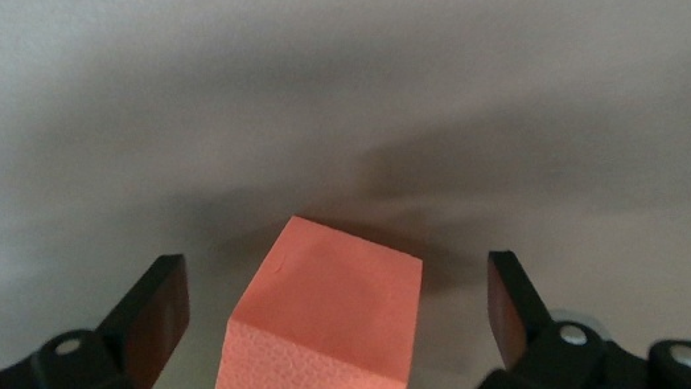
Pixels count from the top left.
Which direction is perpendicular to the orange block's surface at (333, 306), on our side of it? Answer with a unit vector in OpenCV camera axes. x=0.20, y=-0.82, z=-0.54
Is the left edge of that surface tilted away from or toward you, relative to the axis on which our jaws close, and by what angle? 14° toward
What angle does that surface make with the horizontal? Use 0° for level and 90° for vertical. 90°
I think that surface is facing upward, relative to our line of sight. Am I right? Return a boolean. true
